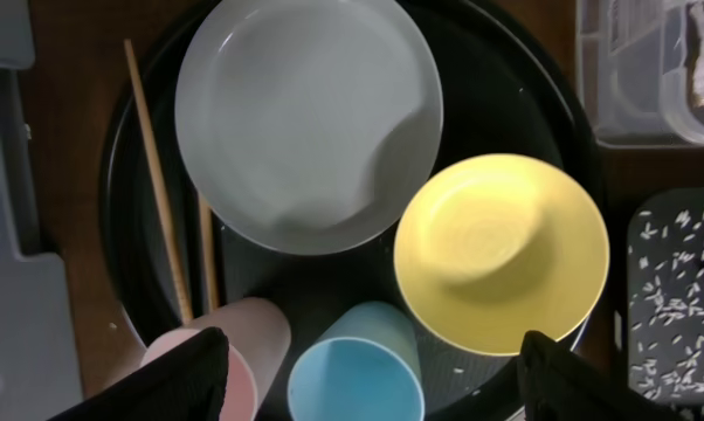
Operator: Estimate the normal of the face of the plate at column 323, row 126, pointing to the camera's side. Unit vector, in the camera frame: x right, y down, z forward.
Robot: [-0.21, 0.15, -0.97]
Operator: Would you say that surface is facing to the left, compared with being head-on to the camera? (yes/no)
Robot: yes
